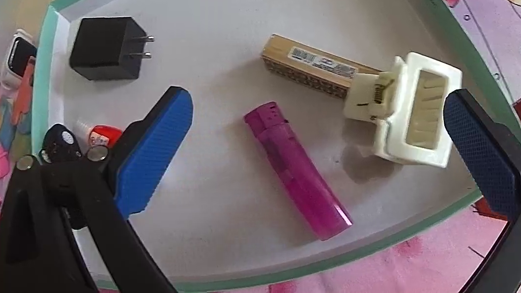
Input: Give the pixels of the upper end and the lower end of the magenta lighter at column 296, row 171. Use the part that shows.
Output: column 261, row 105 and column 335, row 235
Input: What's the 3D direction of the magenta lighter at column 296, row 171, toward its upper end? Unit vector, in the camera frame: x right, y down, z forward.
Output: (-0.42, -0.89, 0.18)
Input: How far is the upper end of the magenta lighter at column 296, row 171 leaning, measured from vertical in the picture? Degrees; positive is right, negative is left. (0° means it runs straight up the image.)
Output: -29
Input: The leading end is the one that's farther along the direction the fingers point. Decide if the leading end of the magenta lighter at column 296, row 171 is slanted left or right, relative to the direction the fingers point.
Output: Left
